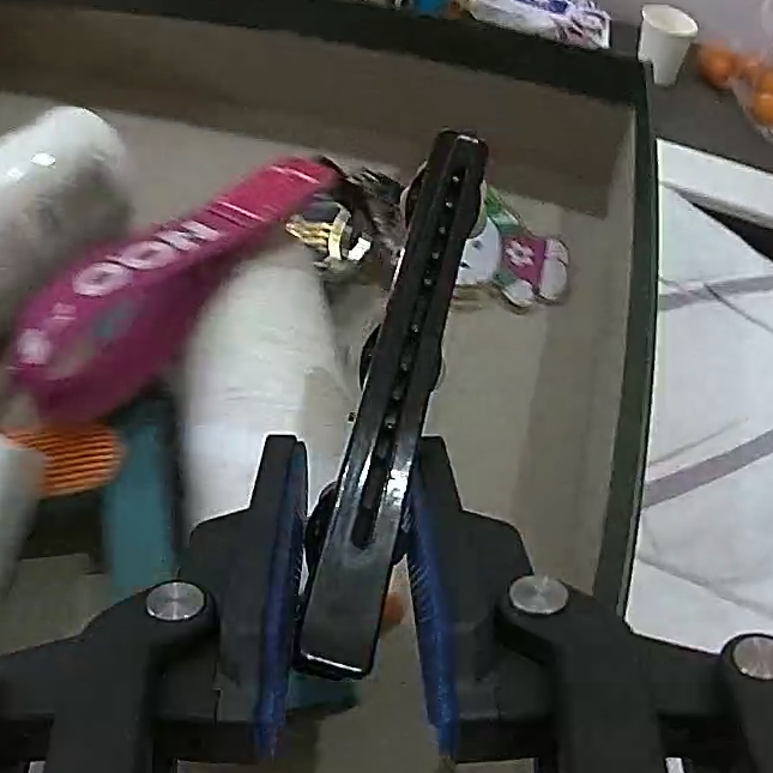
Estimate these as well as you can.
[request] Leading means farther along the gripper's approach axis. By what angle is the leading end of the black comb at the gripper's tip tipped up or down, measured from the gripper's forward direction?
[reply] 41 degrees up.
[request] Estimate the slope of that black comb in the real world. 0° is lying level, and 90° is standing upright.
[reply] 7 degrees.
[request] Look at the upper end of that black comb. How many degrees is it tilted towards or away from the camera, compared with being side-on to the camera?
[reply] 28 degrees away from the camera.
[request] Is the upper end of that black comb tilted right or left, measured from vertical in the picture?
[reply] Right.
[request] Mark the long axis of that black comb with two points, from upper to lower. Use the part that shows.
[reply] (469, 131) and (314, 676)
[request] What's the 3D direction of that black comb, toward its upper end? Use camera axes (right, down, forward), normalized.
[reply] x=0.25, y=-0.87, z=0.43
